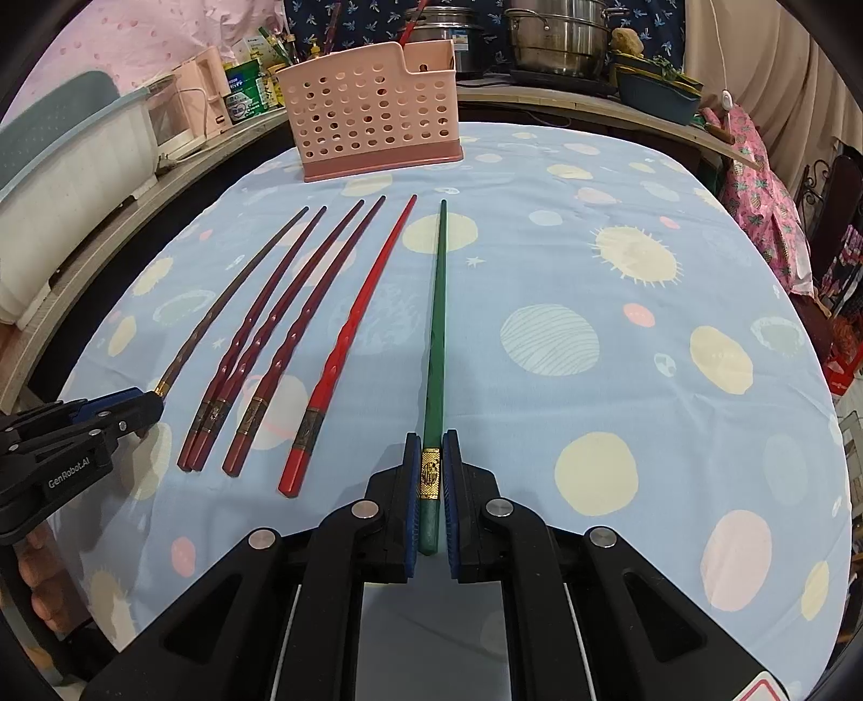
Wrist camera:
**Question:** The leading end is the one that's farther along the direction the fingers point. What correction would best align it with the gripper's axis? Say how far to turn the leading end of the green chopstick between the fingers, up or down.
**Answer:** Turn it down by 37 degrees.

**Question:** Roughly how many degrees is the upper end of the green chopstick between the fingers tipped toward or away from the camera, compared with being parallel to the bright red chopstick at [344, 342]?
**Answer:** Away from the camera by 3 degrees.

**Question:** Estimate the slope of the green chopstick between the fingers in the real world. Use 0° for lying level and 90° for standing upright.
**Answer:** 2 degrees.

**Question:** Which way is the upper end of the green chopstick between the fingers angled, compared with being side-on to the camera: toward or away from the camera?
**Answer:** Away from the camera.

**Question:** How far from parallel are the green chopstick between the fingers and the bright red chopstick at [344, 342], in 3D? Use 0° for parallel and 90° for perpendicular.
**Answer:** 8 degrees.

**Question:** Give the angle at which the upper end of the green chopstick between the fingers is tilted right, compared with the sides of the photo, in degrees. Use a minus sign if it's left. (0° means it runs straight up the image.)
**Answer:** 2

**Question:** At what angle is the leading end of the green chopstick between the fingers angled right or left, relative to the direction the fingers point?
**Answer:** Right by 3 degrees.

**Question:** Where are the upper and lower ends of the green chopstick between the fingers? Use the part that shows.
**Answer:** [443, 199] and [427, 555]

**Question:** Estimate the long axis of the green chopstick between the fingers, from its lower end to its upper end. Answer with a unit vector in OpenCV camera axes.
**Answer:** [0.04, -0.76, 0.65]

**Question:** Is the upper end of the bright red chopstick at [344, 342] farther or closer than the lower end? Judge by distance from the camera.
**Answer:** Farther.

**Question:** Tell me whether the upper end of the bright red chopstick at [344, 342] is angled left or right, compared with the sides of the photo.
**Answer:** Right.

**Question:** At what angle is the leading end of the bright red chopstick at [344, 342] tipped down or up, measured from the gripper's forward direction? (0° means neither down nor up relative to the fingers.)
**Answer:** Up by 39 degrees.

